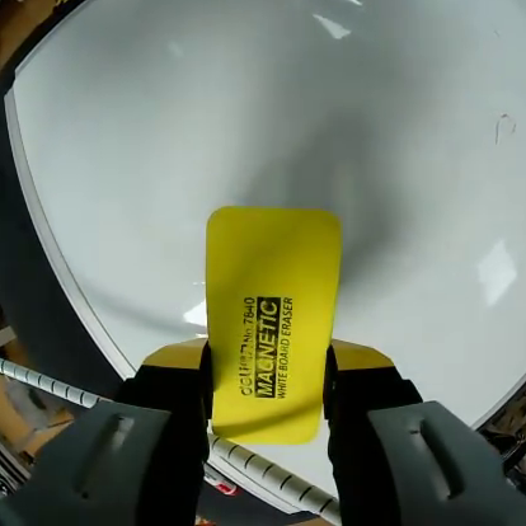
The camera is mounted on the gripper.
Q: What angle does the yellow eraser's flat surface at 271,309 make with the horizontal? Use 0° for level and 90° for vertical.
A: 6°
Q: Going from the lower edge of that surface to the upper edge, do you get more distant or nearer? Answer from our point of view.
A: nearer
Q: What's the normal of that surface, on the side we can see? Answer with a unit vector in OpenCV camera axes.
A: (-0.03, 0.09, -1.00)
